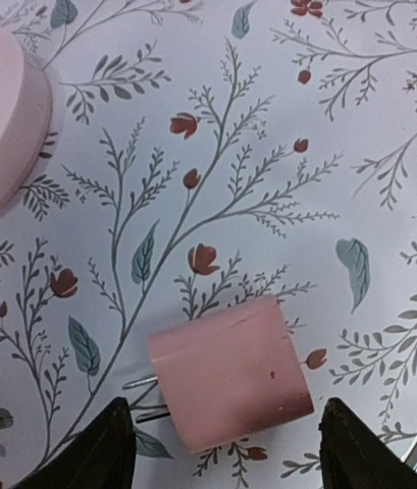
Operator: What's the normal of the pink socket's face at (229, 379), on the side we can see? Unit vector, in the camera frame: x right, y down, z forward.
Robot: [-0.10, -0.15, -0.98]
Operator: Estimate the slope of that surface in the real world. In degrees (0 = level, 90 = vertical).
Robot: 4 deg
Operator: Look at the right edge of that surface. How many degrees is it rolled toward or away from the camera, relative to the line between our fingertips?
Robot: toward the camera by 3 deg
